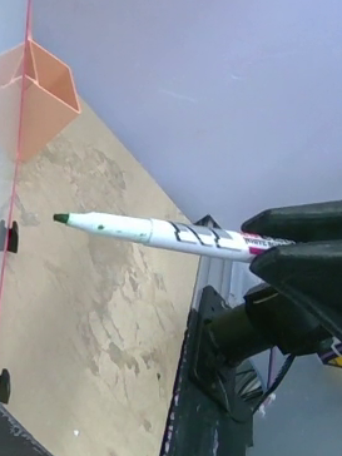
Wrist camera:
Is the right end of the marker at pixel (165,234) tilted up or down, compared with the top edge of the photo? down
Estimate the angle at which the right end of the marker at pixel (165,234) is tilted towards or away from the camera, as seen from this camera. 20 deg away from the camera
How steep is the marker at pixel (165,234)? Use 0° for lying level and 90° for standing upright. 30 deg
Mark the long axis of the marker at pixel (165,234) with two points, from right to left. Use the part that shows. (290,254) and (54,216)
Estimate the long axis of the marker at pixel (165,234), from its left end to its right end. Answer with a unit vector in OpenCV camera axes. [0.92, 0.17, 0.34]
